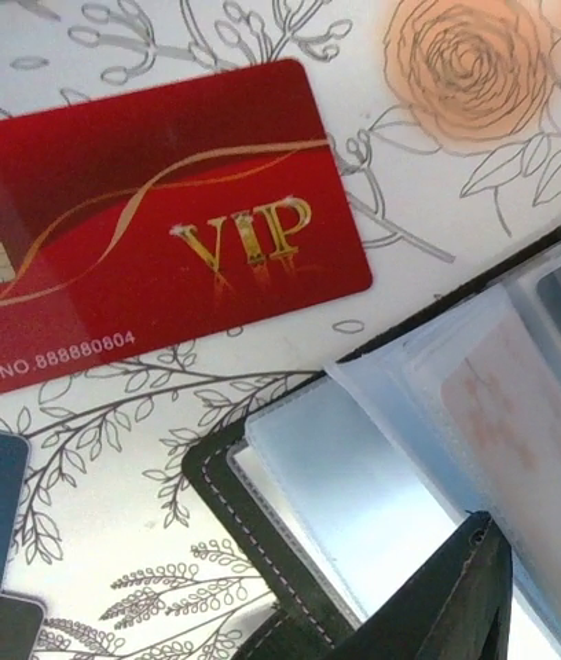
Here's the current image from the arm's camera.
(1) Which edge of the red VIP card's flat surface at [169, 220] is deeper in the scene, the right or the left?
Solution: left
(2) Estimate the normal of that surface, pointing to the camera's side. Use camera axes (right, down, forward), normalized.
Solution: [-0.28, 0.10, -0.95]
